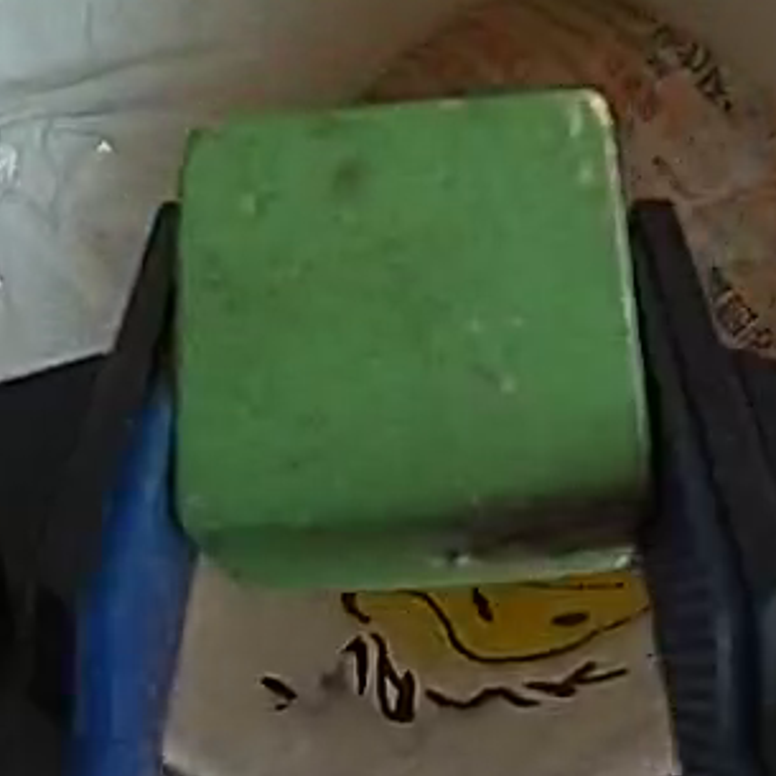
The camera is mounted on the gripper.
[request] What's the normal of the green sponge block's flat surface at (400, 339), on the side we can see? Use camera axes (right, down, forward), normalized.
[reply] (-0.18, -0.27, -0.95)
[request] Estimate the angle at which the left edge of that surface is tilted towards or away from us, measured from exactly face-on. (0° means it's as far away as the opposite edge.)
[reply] Away by 10°
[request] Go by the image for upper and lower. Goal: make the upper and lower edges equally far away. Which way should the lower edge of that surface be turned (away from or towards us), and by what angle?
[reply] Turn it away from us by 18°
